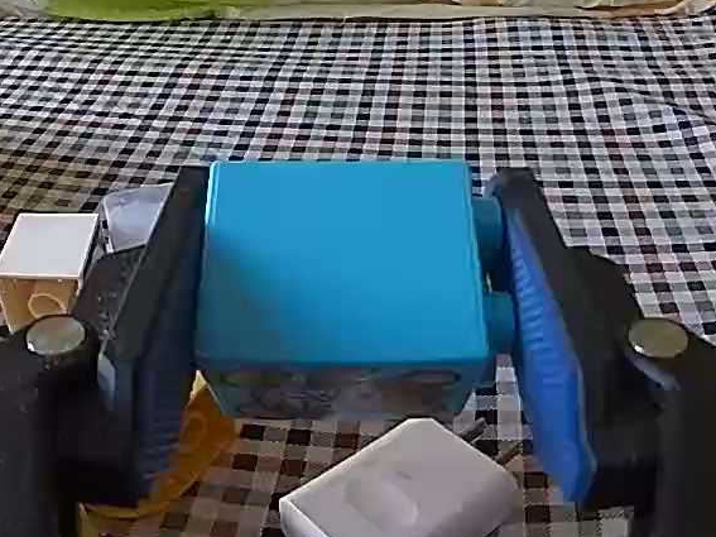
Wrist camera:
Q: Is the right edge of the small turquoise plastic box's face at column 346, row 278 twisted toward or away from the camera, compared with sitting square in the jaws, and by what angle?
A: 0°
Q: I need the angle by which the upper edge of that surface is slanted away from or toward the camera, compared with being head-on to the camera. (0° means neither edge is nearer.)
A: 26° away
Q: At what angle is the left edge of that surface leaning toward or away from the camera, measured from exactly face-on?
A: 0°
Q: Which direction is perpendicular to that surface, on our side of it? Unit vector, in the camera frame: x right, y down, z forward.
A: x=0.00, y=-0.44, z=-0.90
